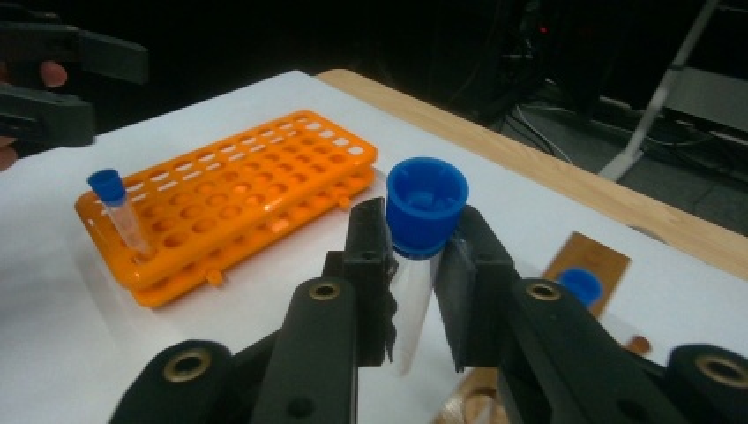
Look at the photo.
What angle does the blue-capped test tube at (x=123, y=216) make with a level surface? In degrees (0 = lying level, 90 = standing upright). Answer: 79°
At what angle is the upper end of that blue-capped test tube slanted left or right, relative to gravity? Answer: right by 1°
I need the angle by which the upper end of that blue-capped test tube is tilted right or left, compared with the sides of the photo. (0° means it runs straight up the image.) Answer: left by 28°
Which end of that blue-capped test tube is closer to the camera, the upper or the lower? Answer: the upper end
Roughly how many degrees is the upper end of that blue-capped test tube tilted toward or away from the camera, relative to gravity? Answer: toward the camera by 11°
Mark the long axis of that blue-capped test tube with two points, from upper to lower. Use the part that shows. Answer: (x=99, y=171) and (x=146, y=259)
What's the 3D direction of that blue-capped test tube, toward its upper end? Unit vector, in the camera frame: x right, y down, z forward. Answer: (0.15, -0.65, -0.75)
